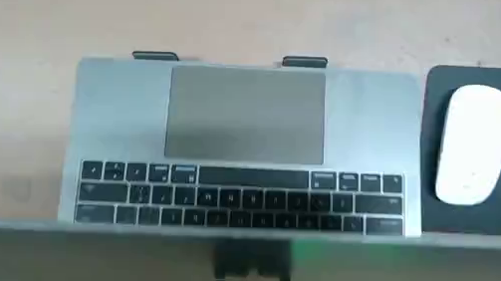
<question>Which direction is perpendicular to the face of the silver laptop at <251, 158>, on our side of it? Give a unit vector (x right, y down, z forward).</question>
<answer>(-0.04, -0.23, -0.97)</answer>
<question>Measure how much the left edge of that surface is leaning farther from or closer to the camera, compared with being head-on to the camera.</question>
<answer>farther by 2 degrees</answer>
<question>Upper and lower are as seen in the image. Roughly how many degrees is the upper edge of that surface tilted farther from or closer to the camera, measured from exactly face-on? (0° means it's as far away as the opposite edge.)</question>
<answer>farther by 11 degrees</answer>
